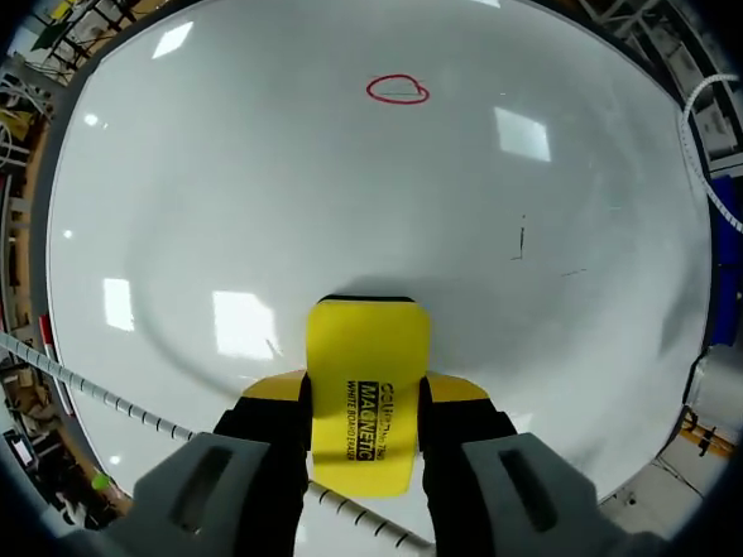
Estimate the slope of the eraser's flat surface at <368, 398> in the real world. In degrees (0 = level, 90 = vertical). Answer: 7 deg
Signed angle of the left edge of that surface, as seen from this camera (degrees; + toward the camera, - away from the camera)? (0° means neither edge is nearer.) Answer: 0
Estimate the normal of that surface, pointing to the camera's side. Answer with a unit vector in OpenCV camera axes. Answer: [0.02, -0.06, -1.00]
